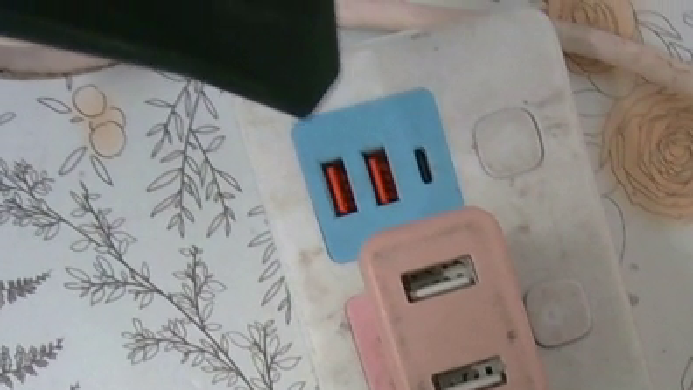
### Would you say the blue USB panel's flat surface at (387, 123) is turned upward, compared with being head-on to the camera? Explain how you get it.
Normal (right, down, forward): x=-0.18, y=-0.23, z=-0.96
Result: Yes

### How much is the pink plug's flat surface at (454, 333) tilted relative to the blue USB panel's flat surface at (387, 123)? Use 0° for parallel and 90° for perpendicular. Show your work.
Normal (right, down, forward): x=-0.19, y=-0.24, z=-0.95
Other normal: x=-0.18, y=-0.23, z=-0.96
Result: 1°

